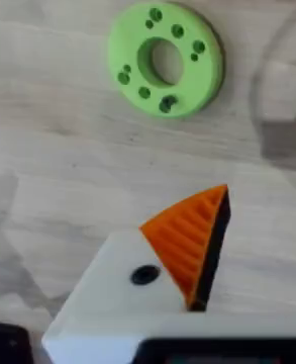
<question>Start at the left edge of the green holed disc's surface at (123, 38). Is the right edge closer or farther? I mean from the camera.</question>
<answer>Closer</answer>
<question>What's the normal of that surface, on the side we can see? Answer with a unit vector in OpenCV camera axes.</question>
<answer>[-0.45, 0.35, -0.82]</answer>
